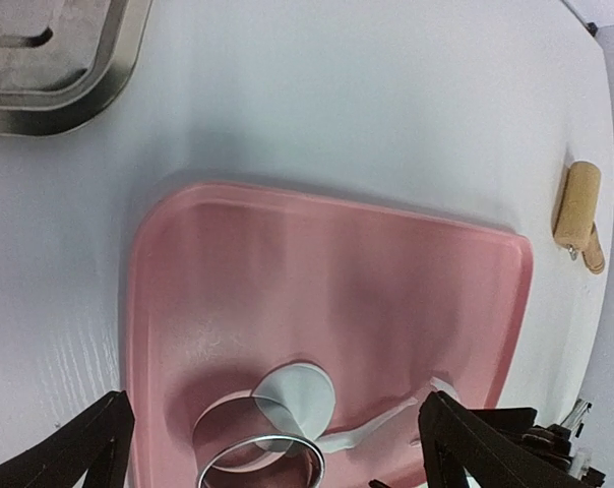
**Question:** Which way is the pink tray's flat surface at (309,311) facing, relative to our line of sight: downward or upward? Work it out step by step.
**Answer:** Normal (right, down, forward): x=0.46, y=0.14, z=-0.87
Result: Downward

